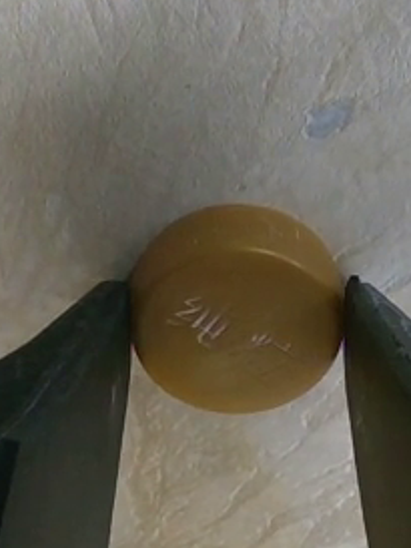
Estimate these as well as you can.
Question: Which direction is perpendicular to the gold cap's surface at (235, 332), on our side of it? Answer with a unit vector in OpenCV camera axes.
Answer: x=-0.04, y=0.50, z=-0.87

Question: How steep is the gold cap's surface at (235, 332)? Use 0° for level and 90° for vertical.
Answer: 3 degrees

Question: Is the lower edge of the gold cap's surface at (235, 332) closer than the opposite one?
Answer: No

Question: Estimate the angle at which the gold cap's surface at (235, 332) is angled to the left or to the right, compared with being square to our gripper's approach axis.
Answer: 0 degrees

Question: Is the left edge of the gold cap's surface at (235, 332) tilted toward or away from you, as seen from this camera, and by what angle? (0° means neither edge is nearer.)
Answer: 0 degrees

